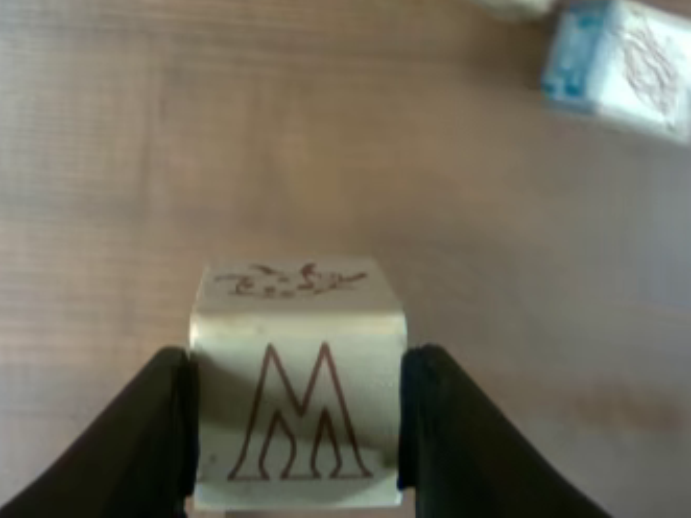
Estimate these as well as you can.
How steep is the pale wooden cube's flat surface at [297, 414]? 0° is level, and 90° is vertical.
6°

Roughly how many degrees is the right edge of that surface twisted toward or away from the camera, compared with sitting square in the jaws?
1° away from the camera

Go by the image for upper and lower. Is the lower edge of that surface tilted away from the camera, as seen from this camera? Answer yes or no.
yes

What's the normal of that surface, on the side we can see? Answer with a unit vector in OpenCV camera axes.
[0.08, 0.22, -0.97]

